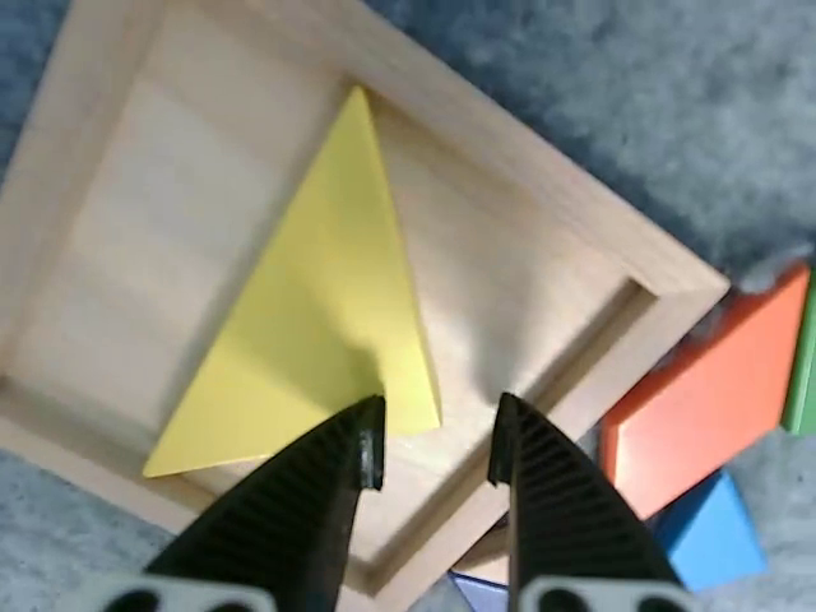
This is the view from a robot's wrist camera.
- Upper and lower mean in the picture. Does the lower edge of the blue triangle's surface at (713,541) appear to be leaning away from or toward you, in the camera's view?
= away
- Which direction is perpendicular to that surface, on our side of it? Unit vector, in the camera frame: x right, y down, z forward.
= [-0.06, 0.43, -0.90]
